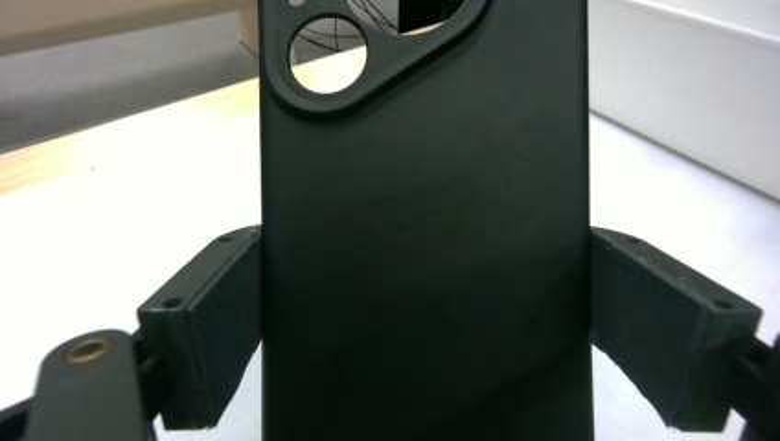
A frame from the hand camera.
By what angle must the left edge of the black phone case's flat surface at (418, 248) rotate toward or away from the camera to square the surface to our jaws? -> Turn it 1 deg toward the camera
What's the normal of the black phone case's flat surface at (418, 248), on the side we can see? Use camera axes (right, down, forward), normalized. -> x=-0.01, y=0.04, z=-1.00
